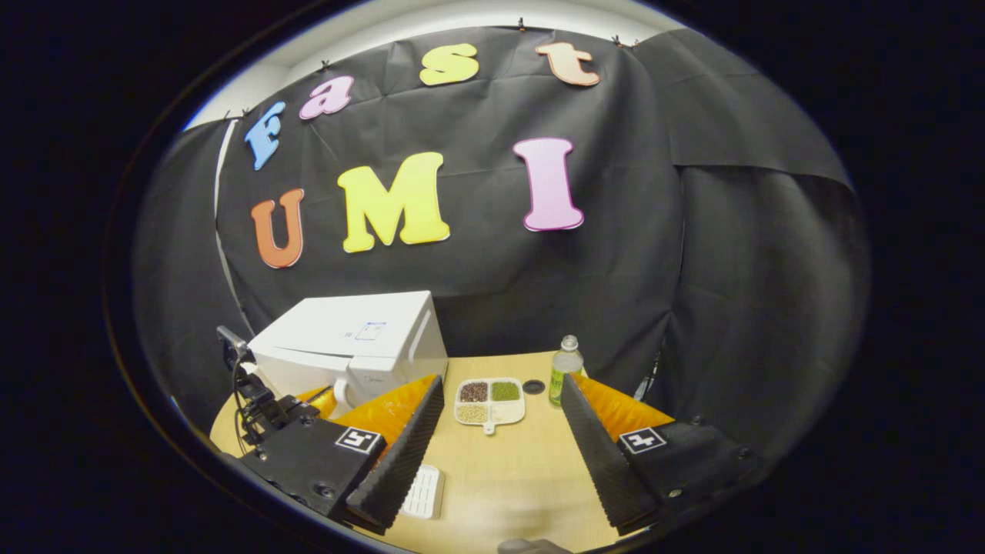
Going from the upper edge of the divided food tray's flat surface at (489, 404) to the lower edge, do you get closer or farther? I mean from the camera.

Closer

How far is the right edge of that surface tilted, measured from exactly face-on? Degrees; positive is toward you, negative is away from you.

9

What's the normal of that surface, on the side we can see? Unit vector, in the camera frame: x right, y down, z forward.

(-0.11, -0.95, -0.30)

